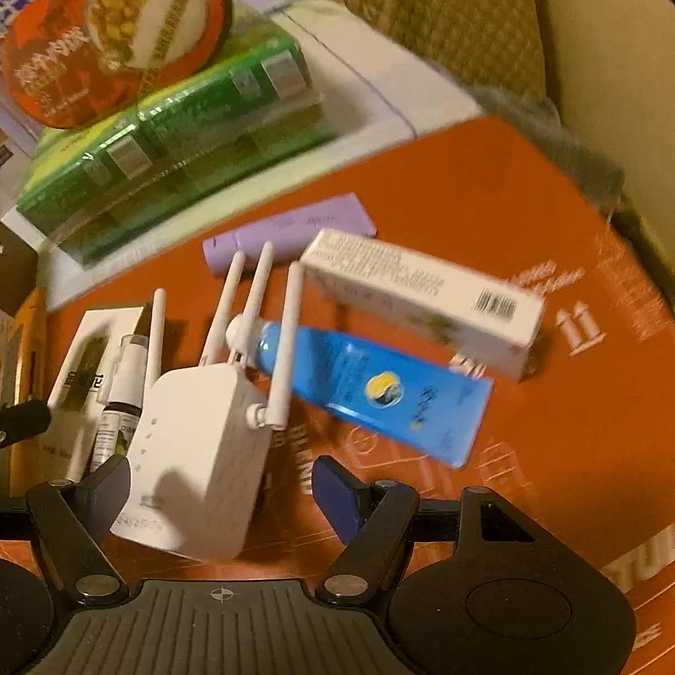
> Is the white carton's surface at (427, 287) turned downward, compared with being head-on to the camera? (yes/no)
No.
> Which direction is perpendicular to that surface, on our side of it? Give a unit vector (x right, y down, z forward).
x=-0.28, y=-0.44, z=-0.85
